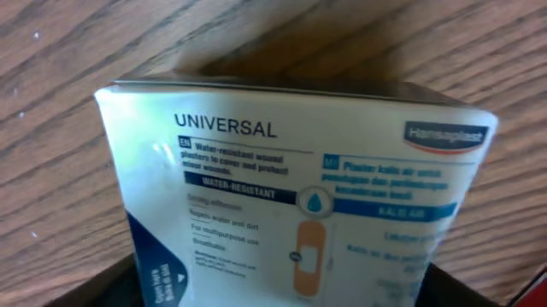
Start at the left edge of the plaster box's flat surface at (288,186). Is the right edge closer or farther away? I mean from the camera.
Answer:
Closer.
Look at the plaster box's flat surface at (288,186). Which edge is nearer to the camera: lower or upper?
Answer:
Upper.
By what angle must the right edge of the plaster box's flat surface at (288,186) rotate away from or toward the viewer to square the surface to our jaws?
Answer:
Turn it away from the viewer by 12 degrees.
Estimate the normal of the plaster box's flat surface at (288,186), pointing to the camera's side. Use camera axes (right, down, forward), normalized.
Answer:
(-0.21, 0.35, -0.92)
